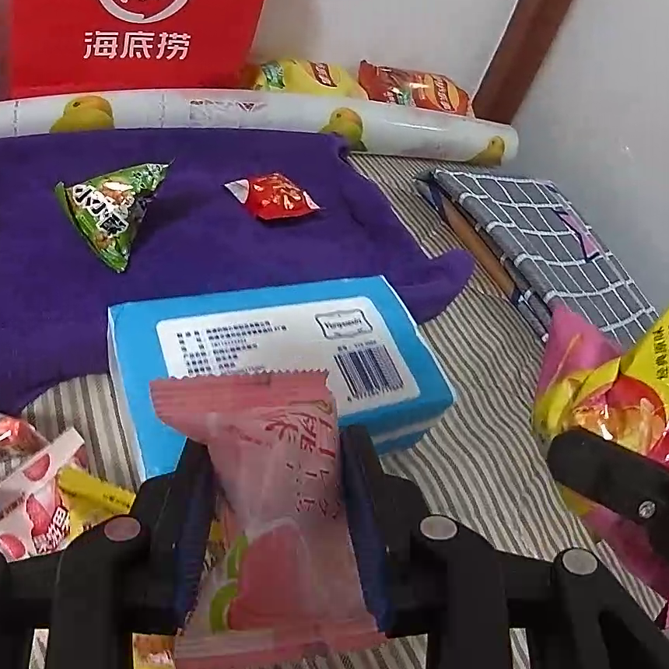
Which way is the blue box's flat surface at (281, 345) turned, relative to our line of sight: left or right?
right

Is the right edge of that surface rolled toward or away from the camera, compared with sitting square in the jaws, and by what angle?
13 deg away

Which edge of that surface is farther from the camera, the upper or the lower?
upper

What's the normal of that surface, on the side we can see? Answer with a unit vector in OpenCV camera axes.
[0.33, -0.60, -0.73]

